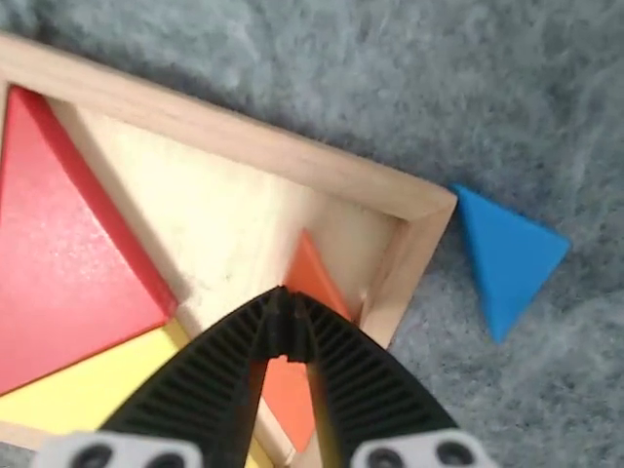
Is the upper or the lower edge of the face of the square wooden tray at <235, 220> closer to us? upper
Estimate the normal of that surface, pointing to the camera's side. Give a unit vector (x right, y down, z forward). x=-0.02, y=0.38, z=-0.92
